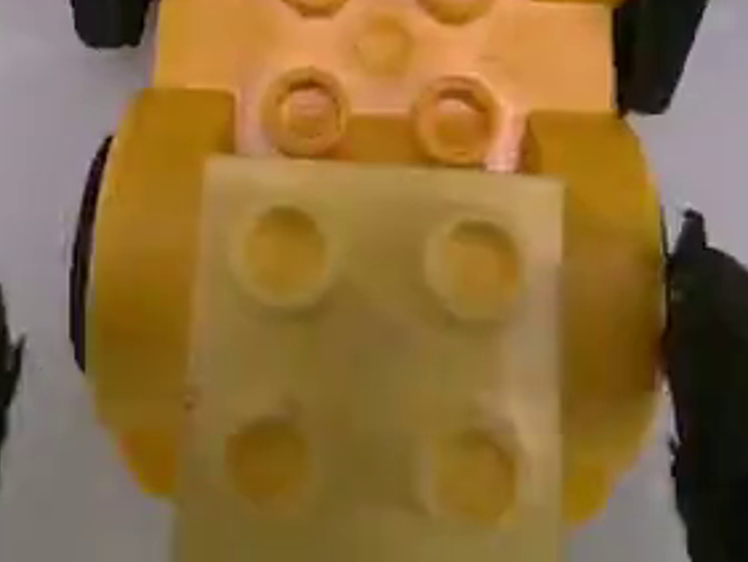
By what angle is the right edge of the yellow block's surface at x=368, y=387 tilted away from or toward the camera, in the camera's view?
Toward by 4°.

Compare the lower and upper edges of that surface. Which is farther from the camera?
Lower.

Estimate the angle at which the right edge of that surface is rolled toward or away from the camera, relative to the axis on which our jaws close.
Toward by 5°.

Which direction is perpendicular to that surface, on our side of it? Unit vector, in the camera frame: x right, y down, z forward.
(-0.06, 0.11, -0.99)

